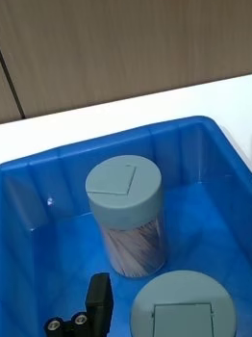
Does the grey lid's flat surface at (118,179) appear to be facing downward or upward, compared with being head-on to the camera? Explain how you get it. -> Normal (right, down, forward): [-0.08, -0.73, -0.68]
Result: up
